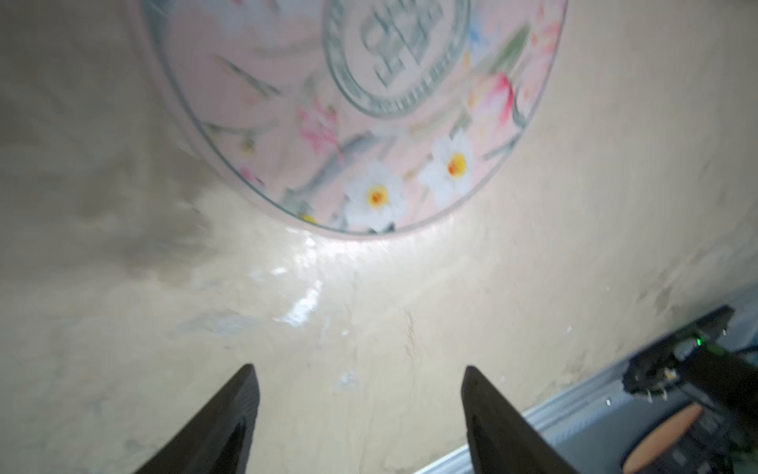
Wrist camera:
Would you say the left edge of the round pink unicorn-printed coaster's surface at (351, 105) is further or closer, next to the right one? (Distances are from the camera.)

Closer.

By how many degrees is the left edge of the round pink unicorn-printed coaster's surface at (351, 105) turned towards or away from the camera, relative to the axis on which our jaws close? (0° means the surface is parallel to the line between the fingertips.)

18 degrees towards.

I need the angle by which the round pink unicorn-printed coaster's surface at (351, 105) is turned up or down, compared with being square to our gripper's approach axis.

0 degrees.

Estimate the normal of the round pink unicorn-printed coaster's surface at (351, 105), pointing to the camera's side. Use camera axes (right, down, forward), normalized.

(0.34, 0.44, -0.83)

